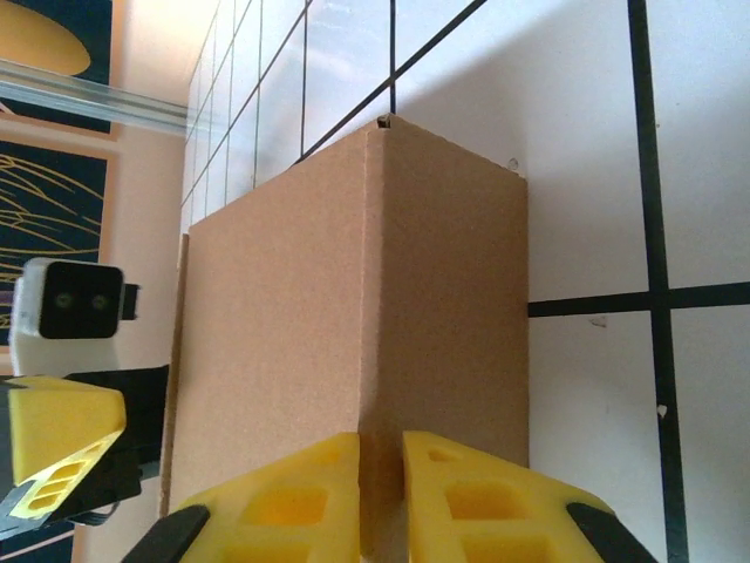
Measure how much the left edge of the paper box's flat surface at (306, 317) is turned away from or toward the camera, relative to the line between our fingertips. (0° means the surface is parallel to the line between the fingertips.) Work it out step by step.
Normal (right, down, forward): [-0.80, -0.09, -0.59]
Line between the fingertips: [1.00, -0.02, -0.01]
Result: 53 degrees away

